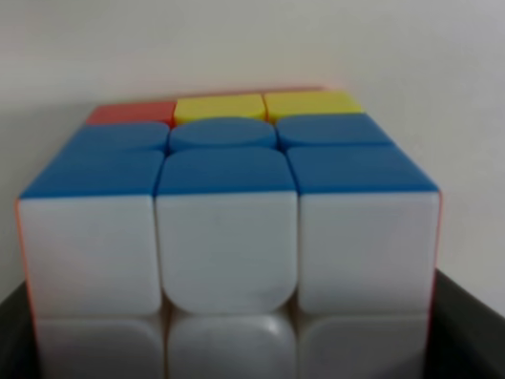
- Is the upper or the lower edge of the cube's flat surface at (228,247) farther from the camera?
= lower
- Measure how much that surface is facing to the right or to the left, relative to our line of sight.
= 0°
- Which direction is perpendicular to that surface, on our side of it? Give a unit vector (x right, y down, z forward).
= (0.04, 0.38, -0.93)
